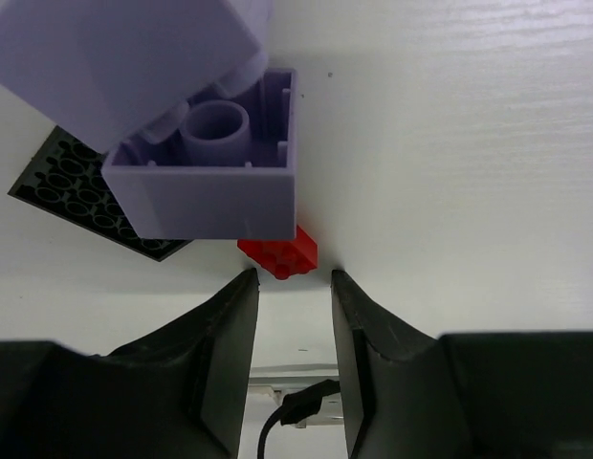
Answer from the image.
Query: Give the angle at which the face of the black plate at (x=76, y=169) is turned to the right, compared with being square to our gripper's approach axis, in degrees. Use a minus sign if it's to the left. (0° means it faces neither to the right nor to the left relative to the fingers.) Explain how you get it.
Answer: Normal (right, down, forward): [-0.02, 0.80, -0.61]
Fingers: [0.01, -0.76, 0.65]
Result: 0
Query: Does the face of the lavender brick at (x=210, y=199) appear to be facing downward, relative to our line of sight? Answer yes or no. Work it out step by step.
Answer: Normal (right, down, forward): [-0.03, 0.78, -0.62]
Result: yes
